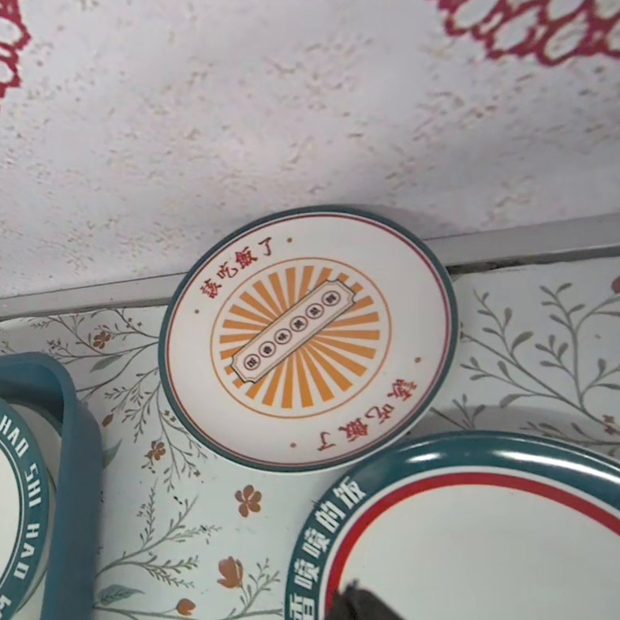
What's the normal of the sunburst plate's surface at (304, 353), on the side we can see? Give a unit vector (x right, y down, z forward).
(-0.20, -0.52, -0.83)
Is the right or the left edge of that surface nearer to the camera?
The right edge.
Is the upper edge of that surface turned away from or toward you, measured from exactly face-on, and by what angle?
Away from me by 28 deg.
